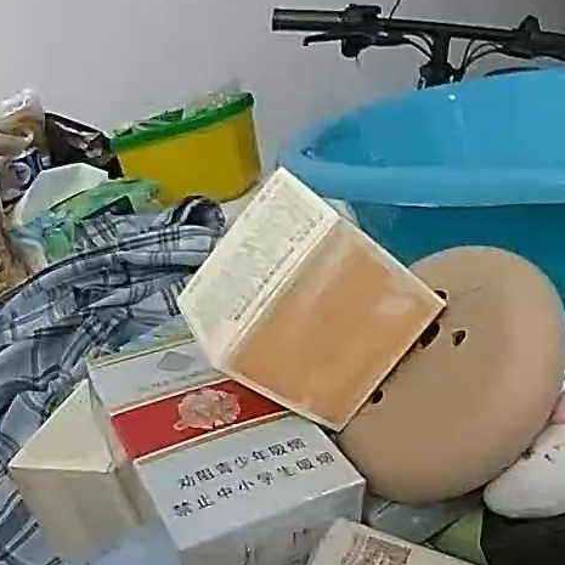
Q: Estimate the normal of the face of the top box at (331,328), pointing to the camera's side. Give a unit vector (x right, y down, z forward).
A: (0.36, 0.42, -0.83)
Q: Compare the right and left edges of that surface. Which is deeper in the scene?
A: Right
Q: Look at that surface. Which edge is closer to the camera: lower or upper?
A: Upper
